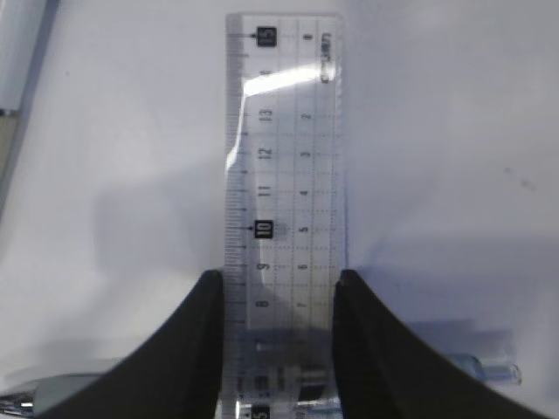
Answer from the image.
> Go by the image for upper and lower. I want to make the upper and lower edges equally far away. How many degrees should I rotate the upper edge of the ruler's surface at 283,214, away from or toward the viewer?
Turn it 6 degrees away from the viewer.
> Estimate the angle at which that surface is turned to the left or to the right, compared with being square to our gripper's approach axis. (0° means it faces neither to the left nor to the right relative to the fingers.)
1 degree right.
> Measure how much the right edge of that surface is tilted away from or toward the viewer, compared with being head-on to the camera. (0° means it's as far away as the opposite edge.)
3 degrees away.
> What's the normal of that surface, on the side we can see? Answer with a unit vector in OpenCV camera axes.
[0.04, 0.09, -1.00]
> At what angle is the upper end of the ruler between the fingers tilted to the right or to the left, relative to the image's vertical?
0 degrees.
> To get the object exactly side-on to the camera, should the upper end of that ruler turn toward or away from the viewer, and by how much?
Turn it 7 degrees away from the viewer.
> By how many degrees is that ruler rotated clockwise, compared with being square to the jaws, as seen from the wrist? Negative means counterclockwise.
1
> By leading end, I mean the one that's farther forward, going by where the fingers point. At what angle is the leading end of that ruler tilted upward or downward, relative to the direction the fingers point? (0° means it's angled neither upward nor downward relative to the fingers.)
69 degrees up.
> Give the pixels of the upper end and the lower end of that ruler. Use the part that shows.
282,14 and 279,418
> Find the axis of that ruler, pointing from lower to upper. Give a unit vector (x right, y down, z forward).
[0.01, -1.00, -0.09]
